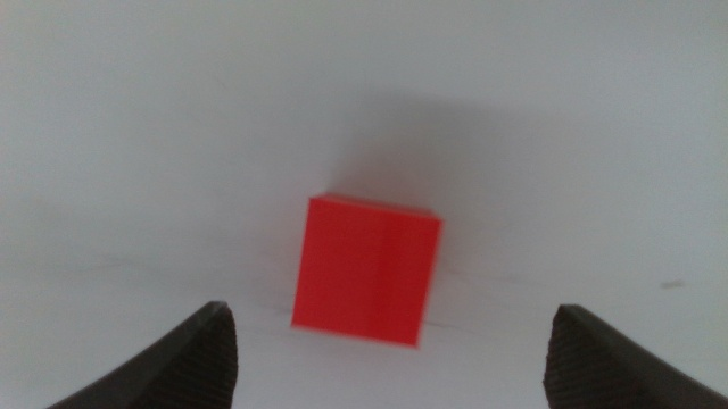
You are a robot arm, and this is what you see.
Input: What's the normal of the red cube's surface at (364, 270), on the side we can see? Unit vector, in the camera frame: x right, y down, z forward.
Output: (-0.01, 0.11, -0.99)
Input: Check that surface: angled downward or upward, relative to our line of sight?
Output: Downward.
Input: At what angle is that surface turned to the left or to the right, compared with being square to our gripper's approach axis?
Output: 0 deg.
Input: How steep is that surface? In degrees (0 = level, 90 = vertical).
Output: 2 deg.
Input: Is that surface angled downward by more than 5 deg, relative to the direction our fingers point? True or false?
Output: False.
